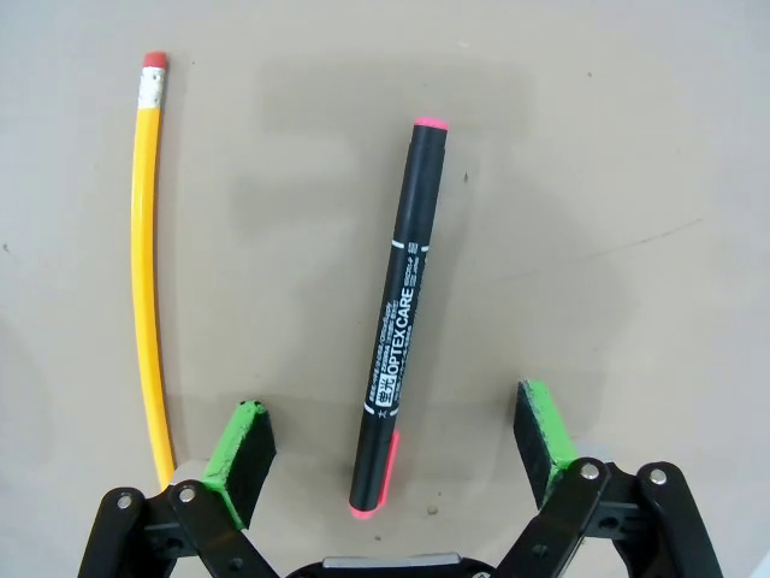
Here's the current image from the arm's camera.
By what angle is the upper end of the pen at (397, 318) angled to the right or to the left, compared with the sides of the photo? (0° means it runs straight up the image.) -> to the right by 10°
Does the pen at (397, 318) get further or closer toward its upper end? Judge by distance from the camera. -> closer
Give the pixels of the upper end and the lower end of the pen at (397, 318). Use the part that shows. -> (431, 118) and (362, 519)
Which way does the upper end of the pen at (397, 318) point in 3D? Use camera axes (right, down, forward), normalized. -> x=0.15, y=-0.95, z=-0.28
